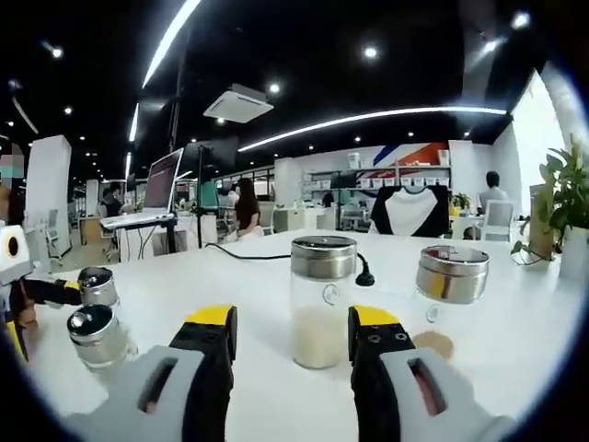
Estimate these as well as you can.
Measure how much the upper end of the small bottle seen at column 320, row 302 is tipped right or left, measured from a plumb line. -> Left by 1°.
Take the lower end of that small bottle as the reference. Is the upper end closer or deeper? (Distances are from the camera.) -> Closer.
